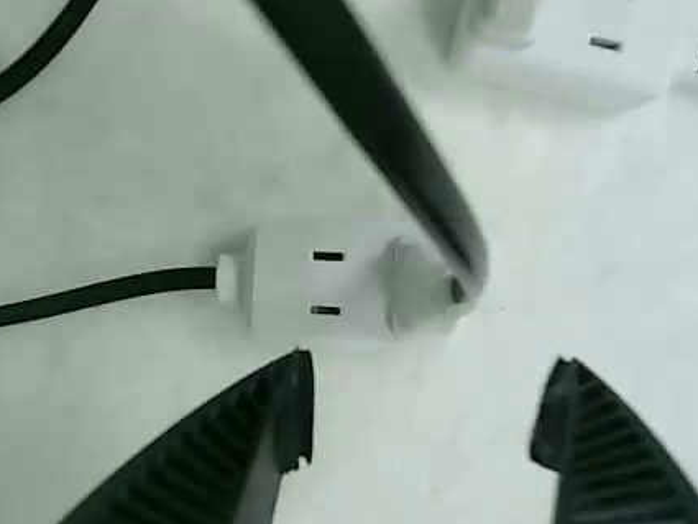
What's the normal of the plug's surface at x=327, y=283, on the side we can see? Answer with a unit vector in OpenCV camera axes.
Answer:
(-0.13, -0.25, -0.96)
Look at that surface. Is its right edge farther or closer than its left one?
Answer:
closer
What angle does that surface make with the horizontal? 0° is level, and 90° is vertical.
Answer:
16°
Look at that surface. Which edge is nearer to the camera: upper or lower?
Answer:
lower
